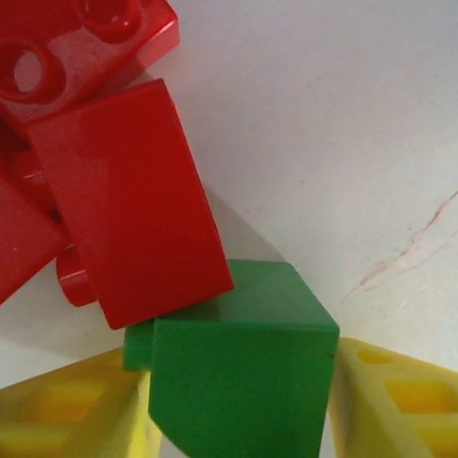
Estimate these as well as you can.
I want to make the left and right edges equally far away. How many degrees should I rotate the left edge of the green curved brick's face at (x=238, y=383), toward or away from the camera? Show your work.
Normal (right, down, forward): [0.06, 0.27, -0.96]
Result: turn it away from the camera by 6°
